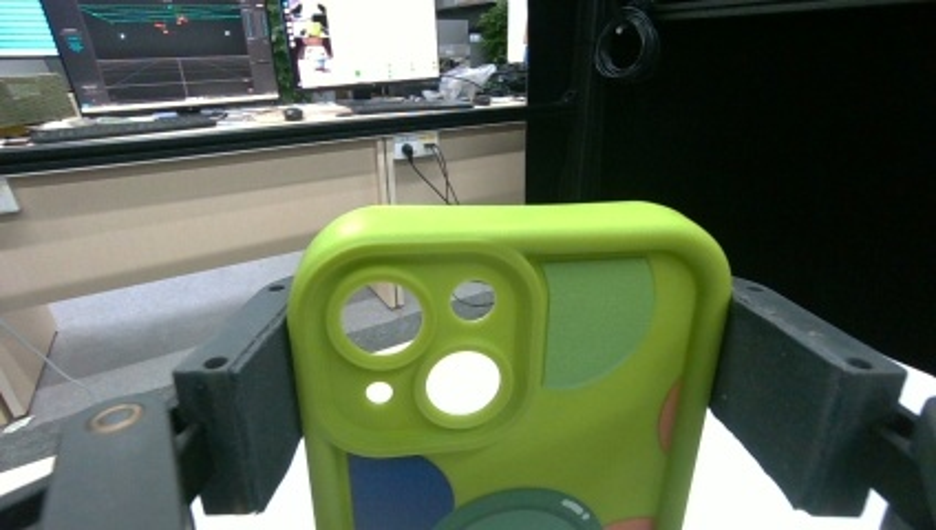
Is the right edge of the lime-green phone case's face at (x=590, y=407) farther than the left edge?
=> Yep.
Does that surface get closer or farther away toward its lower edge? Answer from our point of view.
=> Farther away.
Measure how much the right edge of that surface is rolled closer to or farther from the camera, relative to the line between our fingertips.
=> 6° farther.
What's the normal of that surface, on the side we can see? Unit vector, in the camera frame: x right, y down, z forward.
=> (0.10, 0.27, -0.96)
